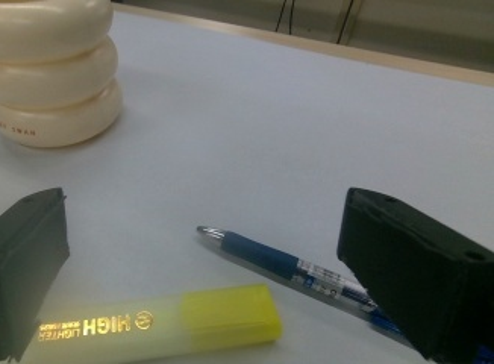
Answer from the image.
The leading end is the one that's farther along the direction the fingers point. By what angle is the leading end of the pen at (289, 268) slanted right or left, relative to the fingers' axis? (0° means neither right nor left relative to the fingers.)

63° left

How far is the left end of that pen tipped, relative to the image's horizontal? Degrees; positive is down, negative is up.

-24

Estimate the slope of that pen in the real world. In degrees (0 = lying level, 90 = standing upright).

2°

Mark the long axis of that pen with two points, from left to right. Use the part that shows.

(197, 228) and (406, 320)

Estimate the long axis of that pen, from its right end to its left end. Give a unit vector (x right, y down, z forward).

[-0.93, -0.35, 0.14]

